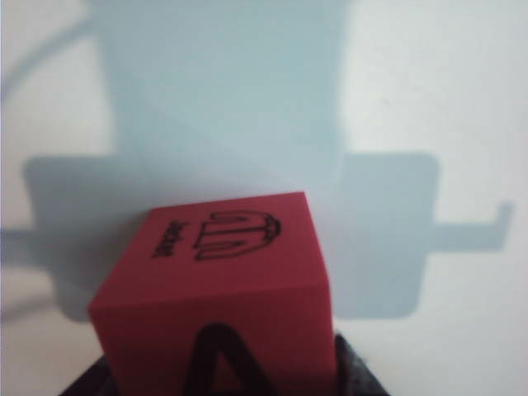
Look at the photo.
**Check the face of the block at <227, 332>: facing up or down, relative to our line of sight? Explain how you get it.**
Normal (right, down, forward): x=0.04, y=0.35, z=-0.94
Result: down

